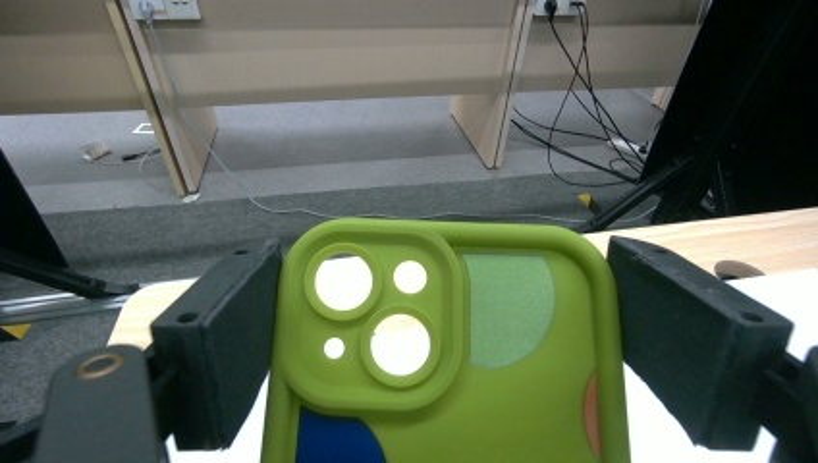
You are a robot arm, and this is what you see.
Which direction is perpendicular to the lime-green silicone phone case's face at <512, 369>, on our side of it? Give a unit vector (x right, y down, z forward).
[0.02, -0.17, -0.98]

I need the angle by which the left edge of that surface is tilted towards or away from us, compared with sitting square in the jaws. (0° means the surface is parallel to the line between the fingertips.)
1° towards us

